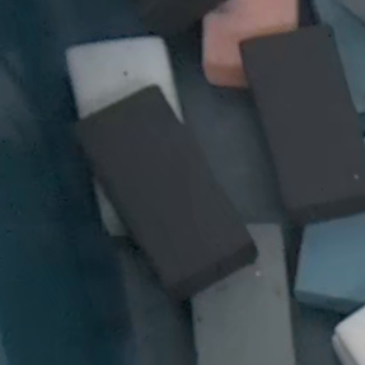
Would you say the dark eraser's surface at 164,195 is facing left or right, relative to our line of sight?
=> Left
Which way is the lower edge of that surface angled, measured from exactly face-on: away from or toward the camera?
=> Toward
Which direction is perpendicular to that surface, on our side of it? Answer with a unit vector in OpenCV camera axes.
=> x=-0.18, y=-0.40, z=-0.90
